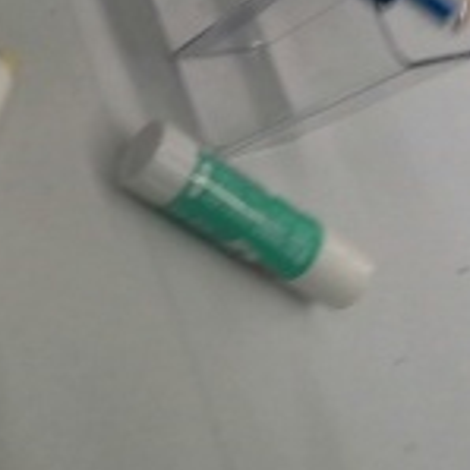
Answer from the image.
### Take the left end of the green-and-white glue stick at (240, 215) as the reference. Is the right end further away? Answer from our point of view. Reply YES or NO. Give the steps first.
Ends: right (362, 289); left (127, 146)
Axis, left to right (right, down, forward): [0.74, 0.44, 0.51]
Result: YES

